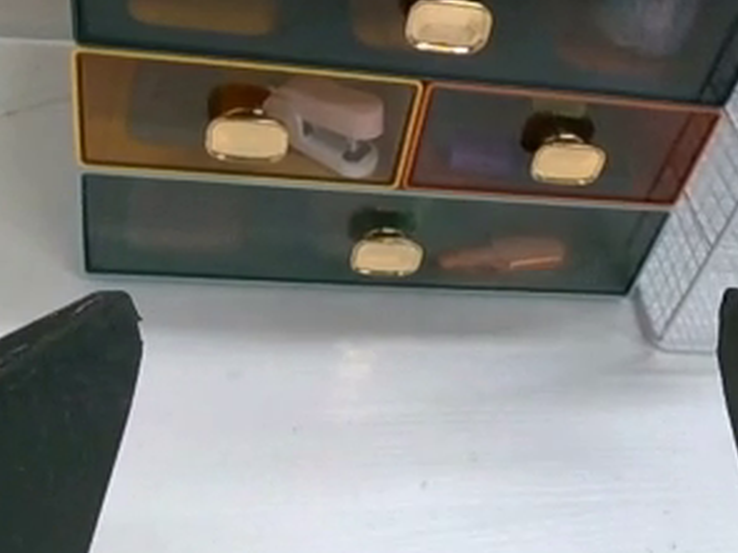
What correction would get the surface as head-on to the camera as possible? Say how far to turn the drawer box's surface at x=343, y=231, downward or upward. turn it up by 46°
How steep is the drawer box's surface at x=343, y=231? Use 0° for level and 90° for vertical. 88°
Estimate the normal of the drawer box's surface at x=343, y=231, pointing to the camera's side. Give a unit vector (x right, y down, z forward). [0.10, 0.75, -0.66]
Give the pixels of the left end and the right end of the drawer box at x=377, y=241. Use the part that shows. x=80, y=223 and x=662, y=258
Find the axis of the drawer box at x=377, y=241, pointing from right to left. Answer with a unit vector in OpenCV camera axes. [-0.98, -0.05, -0.20]
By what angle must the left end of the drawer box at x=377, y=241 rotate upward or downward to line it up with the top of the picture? turn it down by 3°
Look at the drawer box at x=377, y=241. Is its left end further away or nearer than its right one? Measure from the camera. nearer
